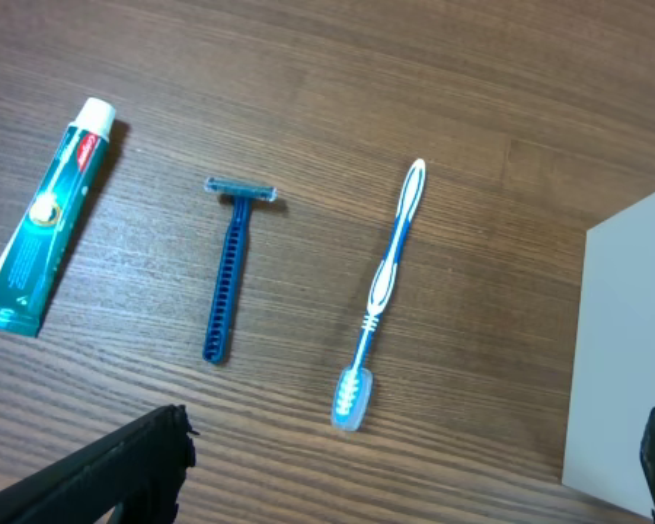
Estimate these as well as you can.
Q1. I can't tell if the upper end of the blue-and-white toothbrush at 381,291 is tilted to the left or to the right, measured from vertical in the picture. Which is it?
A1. right

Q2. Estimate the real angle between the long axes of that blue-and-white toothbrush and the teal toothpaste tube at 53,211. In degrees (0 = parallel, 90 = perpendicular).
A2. 13 degrees

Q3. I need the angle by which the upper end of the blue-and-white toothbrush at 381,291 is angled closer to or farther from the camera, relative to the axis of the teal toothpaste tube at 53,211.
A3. farther by 13 degrees

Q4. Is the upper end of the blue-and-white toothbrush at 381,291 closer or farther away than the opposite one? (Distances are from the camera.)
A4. farther away

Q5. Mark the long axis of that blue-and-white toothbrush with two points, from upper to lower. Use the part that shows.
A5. 421,159 and 339,428

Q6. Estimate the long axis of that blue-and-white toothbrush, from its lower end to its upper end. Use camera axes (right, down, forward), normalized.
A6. x=0.32, y=-0.88, z=0.35

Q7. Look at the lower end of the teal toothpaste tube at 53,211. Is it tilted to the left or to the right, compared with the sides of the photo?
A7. left

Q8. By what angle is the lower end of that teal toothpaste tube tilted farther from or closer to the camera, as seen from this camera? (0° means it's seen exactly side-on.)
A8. closer by 5 degrees

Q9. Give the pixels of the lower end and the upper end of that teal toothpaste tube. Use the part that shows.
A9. 0,330 and 102,100

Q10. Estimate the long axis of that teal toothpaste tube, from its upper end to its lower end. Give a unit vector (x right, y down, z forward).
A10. x=-0.29, y=0.95, z=-0.14

